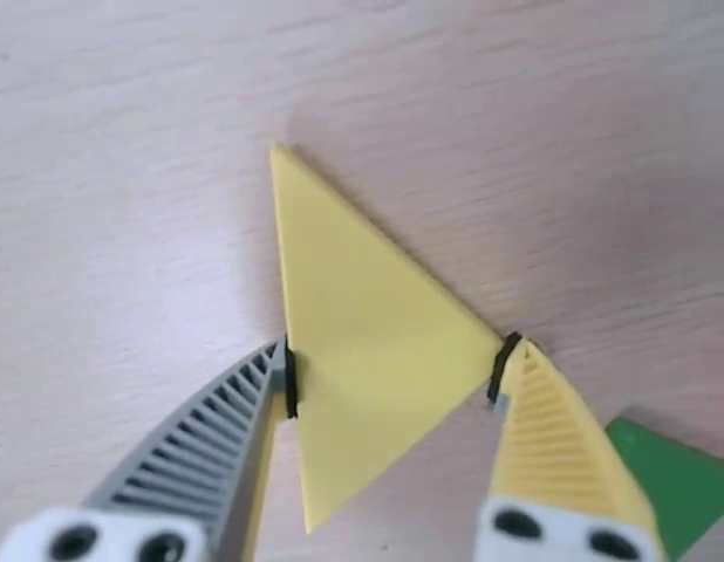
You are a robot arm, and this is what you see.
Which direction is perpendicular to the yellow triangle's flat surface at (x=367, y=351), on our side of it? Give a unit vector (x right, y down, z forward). (0.04, 0.41, -0.91)
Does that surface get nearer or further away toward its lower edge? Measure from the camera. Further away
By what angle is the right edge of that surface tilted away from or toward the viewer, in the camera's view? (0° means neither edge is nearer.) Away from the viewer by 3 deg
